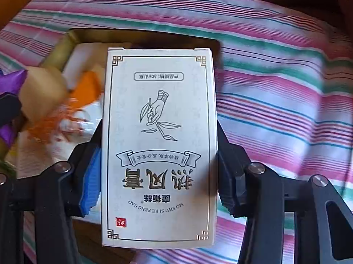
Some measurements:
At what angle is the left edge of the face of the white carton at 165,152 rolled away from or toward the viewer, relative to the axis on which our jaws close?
Away by 1°
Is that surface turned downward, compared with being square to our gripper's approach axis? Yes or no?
No
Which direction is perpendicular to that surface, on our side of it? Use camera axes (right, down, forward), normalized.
(0.06, -0.02, -1.00)
